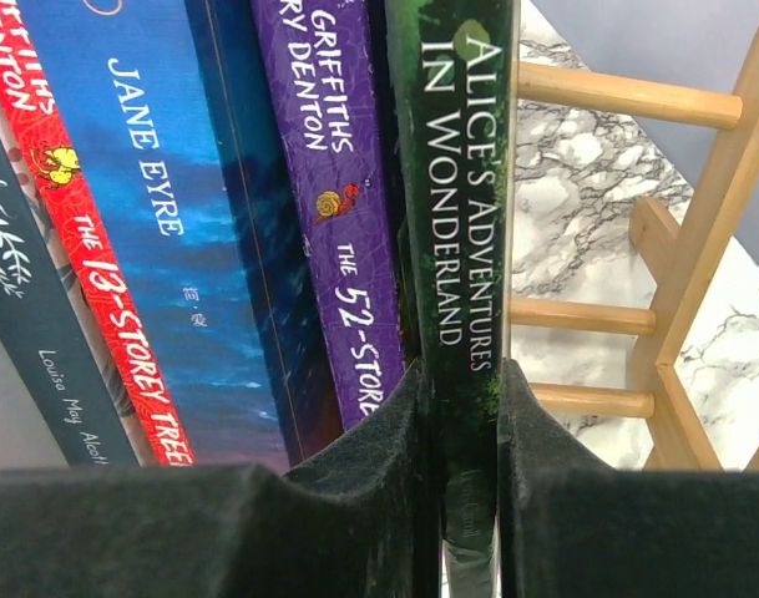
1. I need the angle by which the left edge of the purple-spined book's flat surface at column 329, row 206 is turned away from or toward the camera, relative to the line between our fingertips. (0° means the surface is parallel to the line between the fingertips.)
5° away
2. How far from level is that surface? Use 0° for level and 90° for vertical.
46°
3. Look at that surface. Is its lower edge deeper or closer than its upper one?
deeper
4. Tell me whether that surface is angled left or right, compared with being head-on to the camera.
left
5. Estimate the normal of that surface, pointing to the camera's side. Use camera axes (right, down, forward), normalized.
(-0.26, 0.55, -0.80)
